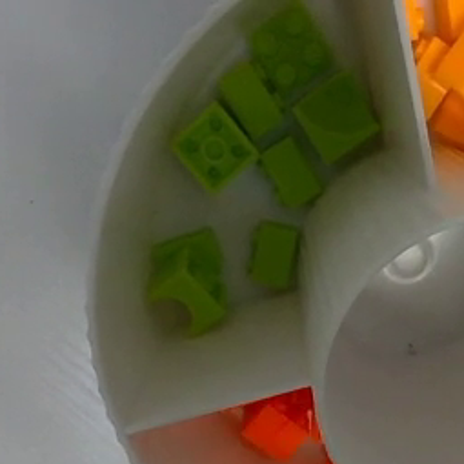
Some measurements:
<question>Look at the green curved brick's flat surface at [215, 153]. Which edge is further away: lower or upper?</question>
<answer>The lower edge.</answer>
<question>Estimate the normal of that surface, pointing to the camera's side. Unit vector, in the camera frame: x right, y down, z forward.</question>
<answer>(0.13, 0.33, -0.93)</answer>
